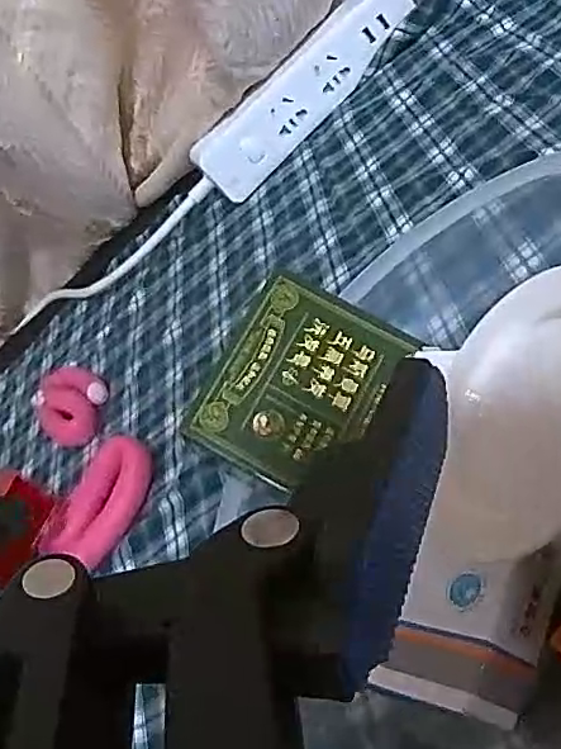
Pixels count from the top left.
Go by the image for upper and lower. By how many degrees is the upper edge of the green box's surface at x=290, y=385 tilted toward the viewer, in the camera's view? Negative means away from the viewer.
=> -17
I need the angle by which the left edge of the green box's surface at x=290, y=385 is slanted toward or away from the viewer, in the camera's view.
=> away by 1°
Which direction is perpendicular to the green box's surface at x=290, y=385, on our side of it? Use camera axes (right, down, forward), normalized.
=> x=-0.02, y=-0.30, z=-0.95
